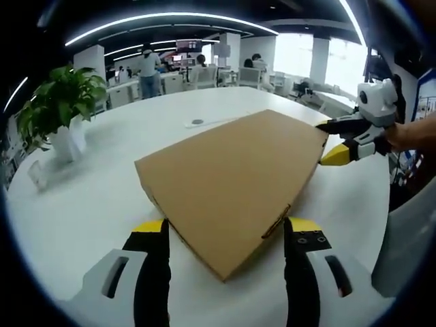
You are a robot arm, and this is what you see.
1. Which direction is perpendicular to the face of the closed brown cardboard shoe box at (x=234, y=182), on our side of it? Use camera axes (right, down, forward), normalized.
(0.02, -0.75, -0.66)
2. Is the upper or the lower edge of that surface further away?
upper
